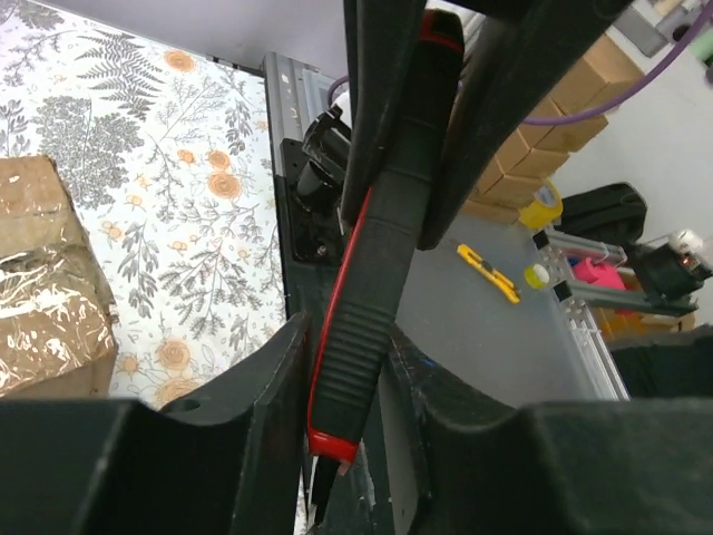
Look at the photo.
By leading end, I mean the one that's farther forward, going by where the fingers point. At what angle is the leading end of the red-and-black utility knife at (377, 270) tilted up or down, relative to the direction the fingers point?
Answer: 30° up
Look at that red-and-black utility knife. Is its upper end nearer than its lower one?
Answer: no
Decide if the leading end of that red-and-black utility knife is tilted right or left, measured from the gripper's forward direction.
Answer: right
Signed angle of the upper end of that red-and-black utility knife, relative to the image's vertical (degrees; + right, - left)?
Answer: 16
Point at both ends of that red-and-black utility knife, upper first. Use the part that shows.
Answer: (450, 13) and (305, 520)
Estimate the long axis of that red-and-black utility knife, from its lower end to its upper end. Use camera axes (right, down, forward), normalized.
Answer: [0.28, -0.94, 0.18]
